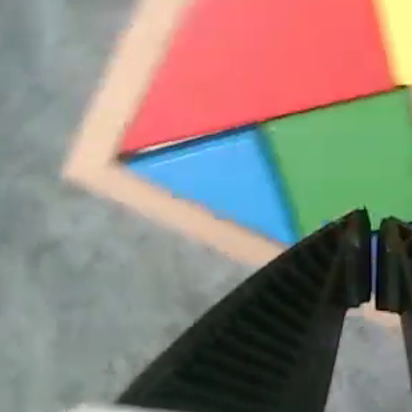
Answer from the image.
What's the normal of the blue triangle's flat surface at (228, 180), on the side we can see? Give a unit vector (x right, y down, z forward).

(-0.25, 0.49, -0.83)

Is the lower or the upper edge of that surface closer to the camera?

the upper edge

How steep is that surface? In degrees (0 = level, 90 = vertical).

1°

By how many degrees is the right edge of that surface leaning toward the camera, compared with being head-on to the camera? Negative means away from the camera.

14

